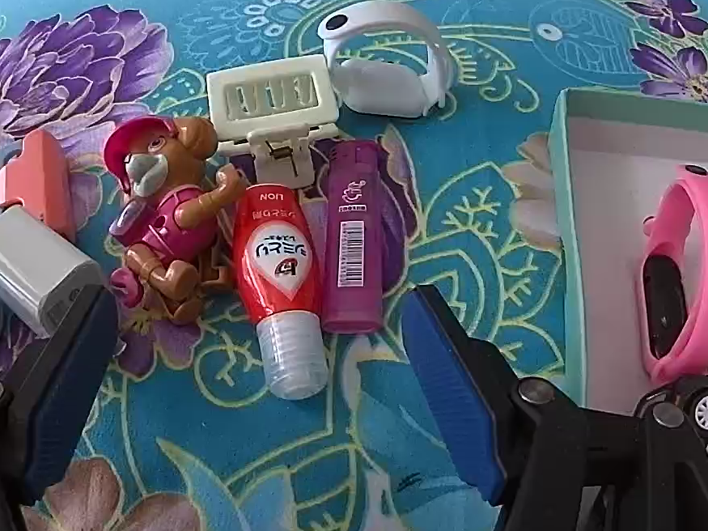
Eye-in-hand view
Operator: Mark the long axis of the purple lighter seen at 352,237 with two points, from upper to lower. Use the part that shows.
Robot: 352,140 and 350,333
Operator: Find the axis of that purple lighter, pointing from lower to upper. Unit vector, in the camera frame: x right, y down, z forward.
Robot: [0.01, -0.85, 0.52]
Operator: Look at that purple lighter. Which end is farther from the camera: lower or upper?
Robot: upper
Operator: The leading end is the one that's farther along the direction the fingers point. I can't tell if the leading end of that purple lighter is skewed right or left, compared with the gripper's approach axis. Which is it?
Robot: right
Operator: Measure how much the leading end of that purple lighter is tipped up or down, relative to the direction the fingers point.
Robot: 32 degrees up
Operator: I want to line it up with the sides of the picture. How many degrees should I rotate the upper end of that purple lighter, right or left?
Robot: turn it 1 degree left
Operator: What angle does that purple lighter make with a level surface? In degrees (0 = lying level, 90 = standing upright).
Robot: 2 degrees
